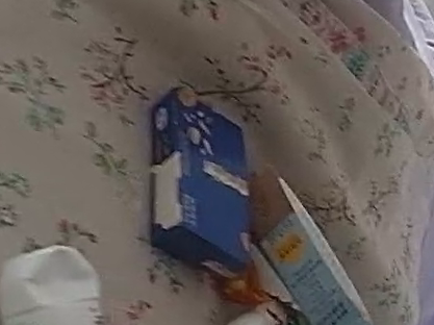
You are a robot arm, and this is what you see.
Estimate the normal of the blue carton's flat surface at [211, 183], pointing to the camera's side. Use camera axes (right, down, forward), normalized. (0.70, -0.45, -0.56)
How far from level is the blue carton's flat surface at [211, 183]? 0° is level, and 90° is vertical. 12°
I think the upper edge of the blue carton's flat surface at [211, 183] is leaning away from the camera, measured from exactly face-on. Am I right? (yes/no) yes
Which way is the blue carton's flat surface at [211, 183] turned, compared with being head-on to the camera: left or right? right
